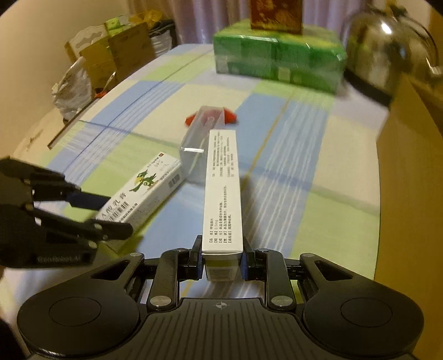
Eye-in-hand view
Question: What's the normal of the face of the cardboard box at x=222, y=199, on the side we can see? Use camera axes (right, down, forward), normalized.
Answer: x=0.00, y=-0.67, z=-0.74

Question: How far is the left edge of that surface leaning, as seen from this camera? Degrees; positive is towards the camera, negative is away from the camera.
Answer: 0

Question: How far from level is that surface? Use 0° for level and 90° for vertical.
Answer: 7 degrees

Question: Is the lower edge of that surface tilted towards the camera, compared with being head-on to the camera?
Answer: yes

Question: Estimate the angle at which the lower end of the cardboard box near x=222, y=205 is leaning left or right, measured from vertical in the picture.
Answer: left by 1 degree

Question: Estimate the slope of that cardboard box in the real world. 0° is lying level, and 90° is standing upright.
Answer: 4 degrees

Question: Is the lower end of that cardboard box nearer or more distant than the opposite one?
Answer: nearer

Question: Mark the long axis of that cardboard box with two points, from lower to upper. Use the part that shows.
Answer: x=221, y=281 and x=223, y=129

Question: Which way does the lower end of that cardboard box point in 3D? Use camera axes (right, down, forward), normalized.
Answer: x=-0.01, y=0.76, z=-0.65

